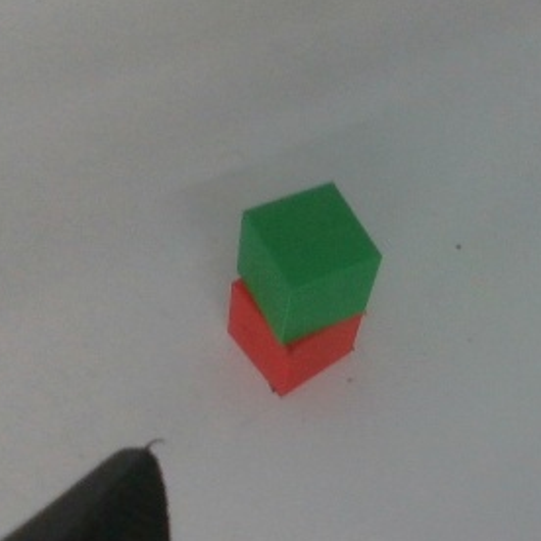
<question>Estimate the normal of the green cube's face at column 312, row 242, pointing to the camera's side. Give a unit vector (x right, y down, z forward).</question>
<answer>x=0.11, y=-0.54, z=-0.84</answer>
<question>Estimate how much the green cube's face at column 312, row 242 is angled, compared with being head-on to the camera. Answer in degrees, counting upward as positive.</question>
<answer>35</answer>
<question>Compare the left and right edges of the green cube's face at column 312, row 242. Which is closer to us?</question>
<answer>The left edge.</answer>
